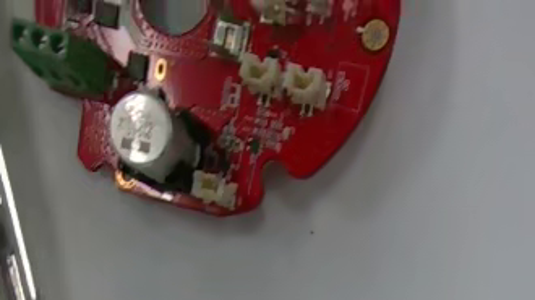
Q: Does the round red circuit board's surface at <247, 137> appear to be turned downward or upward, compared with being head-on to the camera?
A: up
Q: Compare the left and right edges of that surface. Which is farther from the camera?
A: left
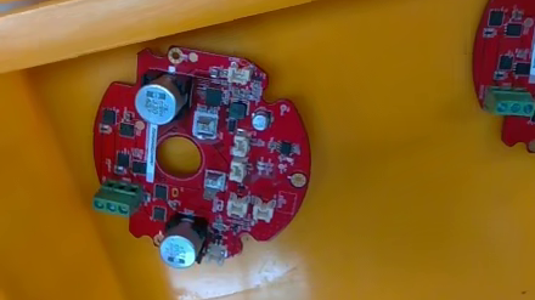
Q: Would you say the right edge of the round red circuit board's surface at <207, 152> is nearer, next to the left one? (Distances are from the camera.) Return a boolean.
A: true
